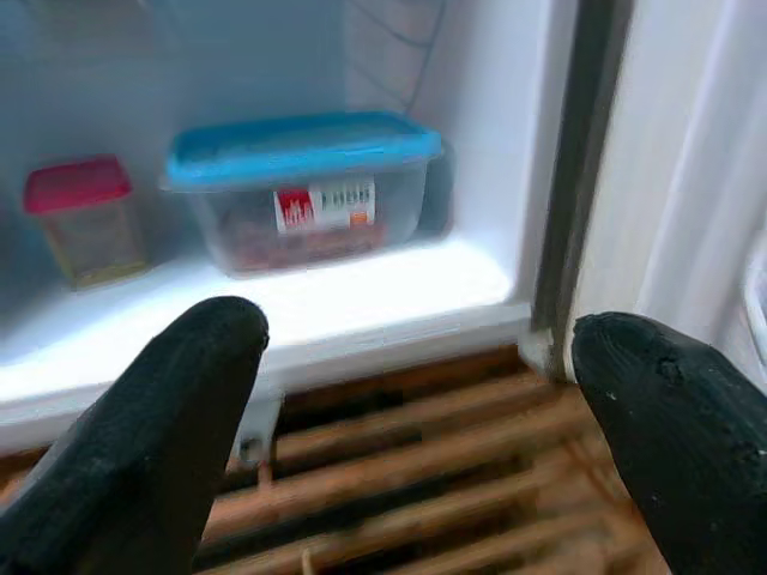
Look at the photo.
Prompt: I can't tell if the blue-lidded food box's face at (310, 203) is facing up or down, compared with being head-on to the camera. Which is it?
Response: down

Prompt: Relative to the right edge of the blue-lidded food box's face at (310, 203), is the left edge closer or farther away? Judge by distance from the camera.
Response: closer

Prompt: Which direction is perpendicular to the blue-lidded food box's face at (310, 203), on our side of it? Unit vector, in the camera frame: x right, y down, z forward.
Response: (0.30, 0.59, -0.75)

